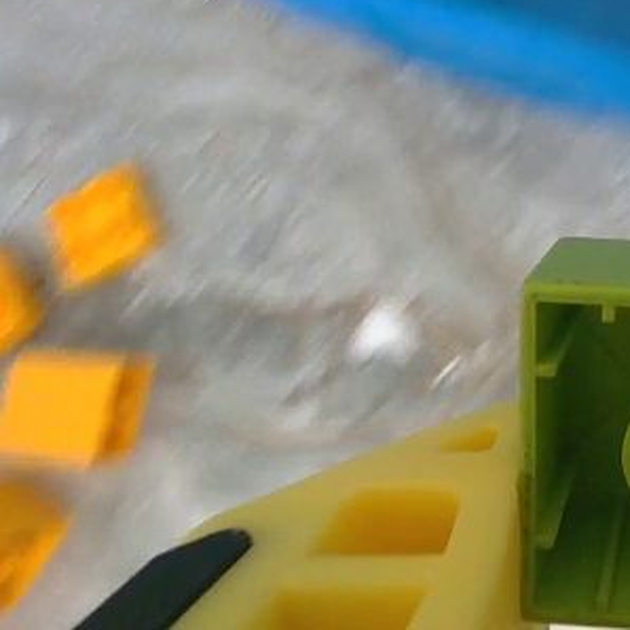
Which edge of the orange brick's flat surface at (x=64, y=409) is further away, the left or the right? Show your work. Normal (right, down, forward): x=-0.51, y=-0.08, z=-0.86
Result: the left edge
